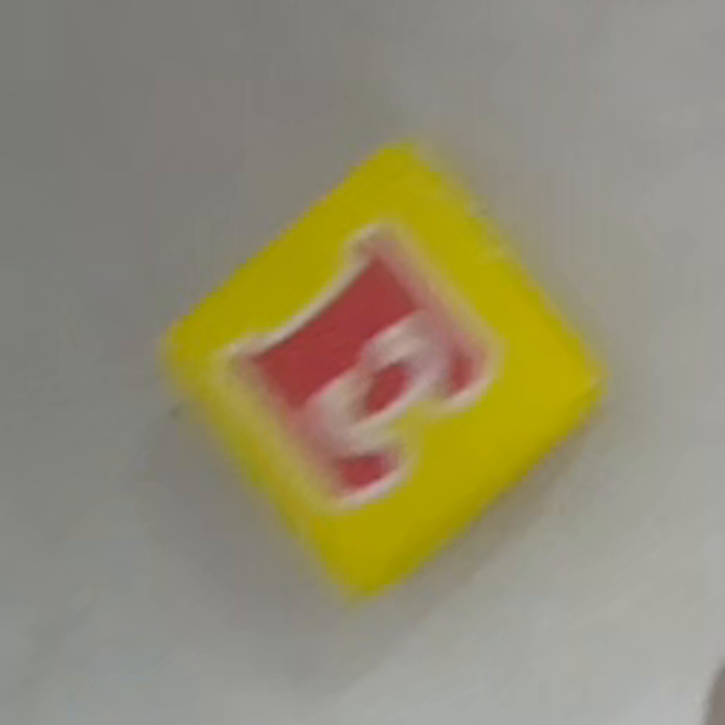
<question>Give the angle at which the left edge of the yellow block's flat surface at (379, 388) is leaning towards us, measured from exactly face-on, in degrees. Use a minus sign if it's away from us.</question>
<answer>-12</answer>
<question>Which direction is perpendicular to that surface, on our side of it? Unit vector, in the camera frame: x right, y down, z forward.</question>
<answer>(-0.22, -0.02, -0.97)</answer>
